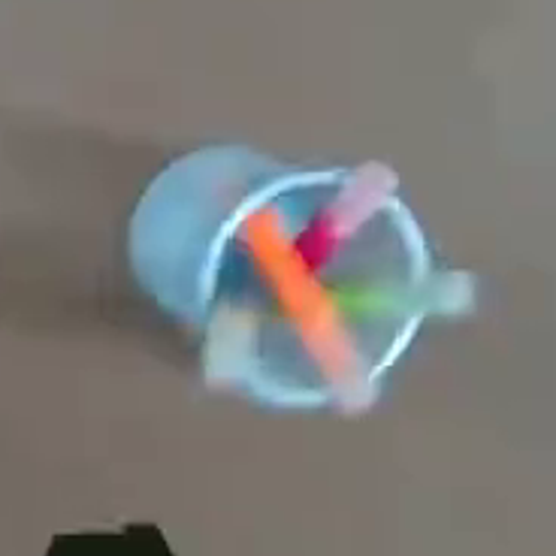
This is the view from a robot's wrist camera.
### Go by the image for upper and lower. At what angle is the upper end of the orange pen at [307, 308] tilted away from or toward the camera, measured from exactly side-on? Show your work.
Ends: upper [251, 213]; lower [365, 407]
Axis, lower to upper (right, down, forward): [-0.48, -0.87, -0.10]
Result: 8° toward.

